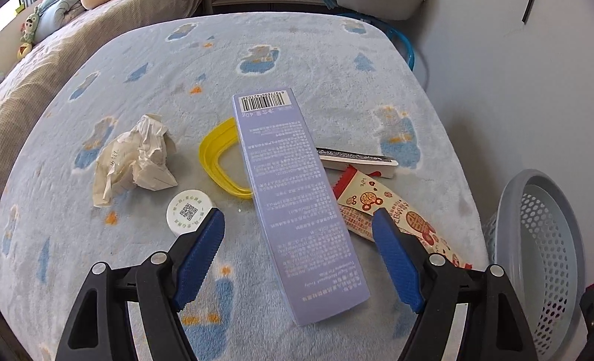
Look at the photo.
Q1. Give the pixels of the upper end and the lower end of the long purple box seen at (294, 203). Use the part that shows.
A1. (259, 87) and (332, 316)

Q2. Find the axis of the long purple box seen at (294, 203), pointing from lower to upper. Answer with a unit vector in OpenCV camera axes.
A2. [-0.29, -0.90, 0.33]

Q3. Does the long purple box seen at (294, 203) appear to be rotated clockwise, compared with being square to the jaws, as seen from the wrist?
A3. No

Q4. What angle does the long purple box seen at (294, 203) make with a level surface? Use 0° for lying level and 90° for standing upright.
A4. 9 degrees

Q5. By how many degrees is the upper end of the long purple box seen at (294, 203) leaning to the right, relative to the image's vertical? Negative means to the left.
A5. -18

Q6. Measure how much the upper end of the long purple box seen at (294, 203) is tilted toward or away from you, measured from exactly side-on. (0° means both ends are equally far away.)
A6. Away by 19 degrees

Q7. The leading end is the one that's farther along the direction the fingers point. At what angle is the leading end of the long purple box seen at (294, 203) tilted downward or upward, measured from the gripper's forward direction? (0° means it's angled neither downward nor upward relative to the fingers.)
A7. Up by 49 degrees

